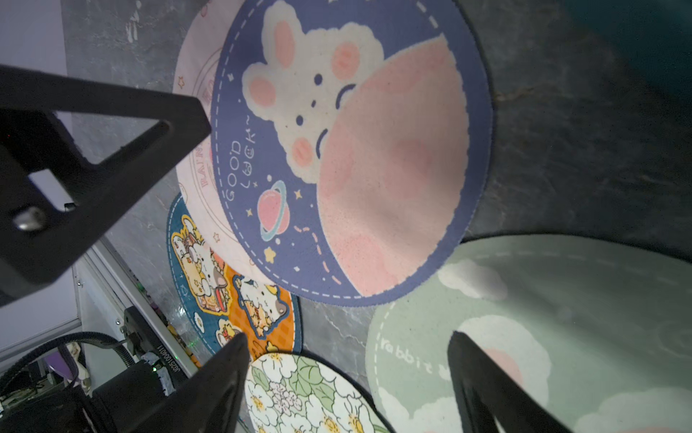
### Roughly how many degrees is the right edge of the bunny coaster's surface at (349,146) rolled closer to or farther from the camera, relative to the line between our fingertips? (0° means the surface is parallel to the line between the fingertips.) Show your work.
Normal (right, down, forward): (-0.46, 0.25, -0.85)
Line between the fingertips: (1.00, 0.01, 0.00)
Result: Closer to the camera by 27 degrees

